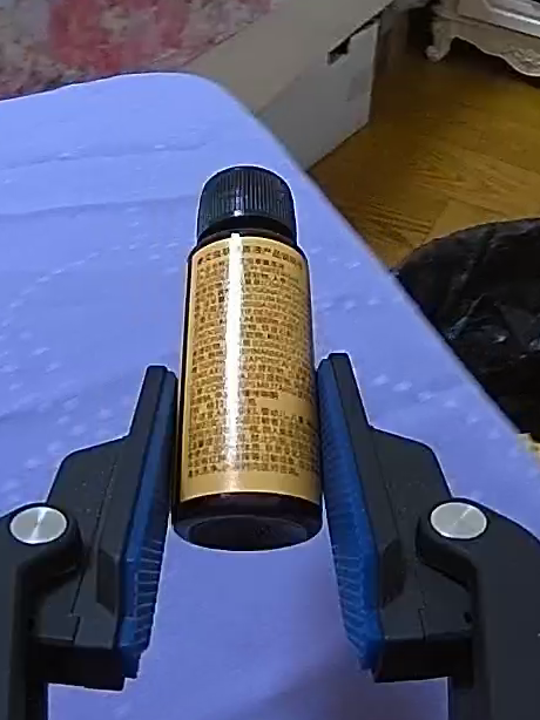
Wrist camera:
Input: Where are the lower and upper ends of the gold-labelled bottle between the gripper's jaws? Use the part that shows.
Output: x=248, y=549 and x=245, y=166
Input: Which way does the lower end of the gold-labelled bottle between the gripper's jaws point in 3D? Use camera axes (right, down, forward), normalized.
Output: (0.03, 0.83, -0.55)
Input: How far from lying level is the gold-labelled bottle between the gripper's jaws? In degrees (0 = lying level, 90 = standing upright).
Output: 6 deg
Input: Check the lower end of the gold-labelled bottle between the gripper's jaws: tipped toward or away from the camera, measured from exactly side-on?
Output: toward
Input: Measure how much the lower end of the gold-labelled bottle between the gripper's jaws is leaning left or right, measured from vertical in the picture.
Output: 0 deg
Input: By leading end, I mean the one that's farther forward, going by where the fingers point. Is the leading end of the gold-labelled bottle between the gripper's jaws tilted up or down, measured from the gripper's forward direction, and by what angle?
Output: 29 deg up
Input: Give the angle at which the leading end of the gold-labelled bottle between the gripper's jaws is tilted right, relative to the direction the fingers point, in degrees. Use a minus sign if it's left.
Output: 0
